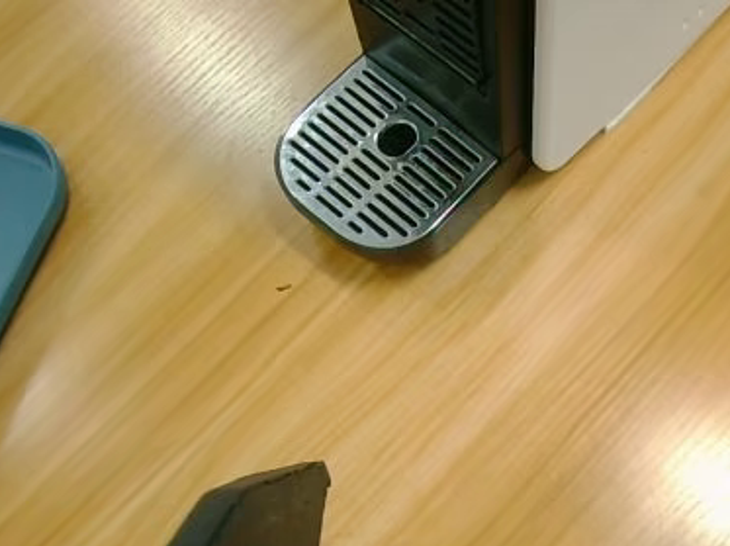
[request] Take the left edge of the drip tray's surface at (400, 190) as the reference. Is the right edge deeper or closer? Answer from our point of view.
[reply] Closer
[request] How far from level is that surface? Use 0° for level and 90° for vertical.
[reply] 0°
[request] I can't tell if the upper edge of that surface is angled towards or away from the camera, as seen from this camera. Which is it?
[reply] Away
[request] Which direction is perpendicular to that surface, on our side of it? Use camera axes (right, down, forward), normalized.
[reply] [-0.22, -0.49, -0.84]
